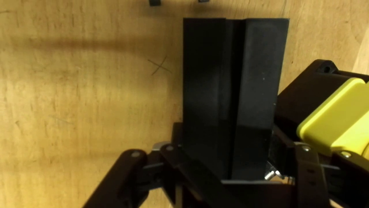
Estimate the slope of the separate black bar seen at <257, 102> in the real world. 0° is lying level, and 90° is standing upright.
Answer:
3 deg
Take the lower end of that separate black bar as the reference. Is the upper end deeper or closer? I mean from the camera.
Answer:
closer
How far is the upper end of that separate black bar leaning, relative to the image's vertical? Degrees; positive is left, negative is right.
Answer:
-6
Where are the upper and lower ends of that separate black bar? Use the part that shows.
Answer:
<266, 18> and <248, 182>
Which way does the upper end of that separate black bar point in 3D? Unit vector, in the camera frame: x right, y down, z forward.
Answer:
[-0.01, -0.95, -0.33]
